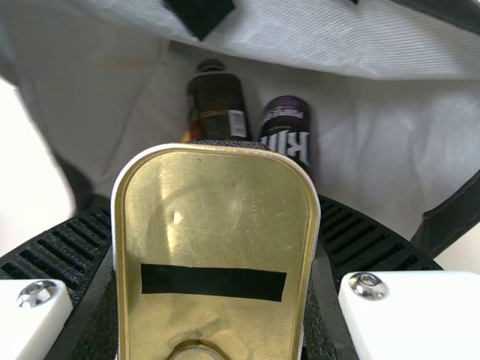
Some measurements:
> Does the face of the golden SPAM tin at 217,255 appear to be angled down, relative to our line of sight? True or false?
True
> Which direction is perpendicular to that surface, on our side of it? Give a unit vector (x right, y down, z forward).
(0.03, 0.17, -0.99)
